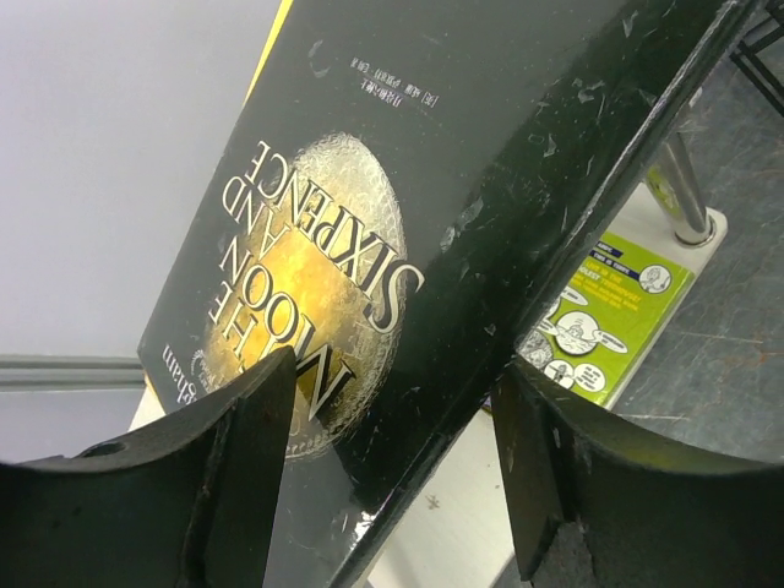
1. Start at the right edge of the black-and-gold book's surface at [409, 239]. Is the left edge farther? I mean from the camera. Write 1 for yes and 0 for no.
1
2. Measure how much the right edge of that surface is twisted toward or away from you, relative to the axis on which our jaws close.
37 deg toward.
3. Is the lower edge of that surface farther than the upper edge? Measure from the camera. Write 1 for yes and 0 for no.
0
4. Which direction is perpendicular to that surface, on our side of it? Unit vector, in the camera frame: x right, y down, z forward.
[-0.62, -0.12, -0.78]
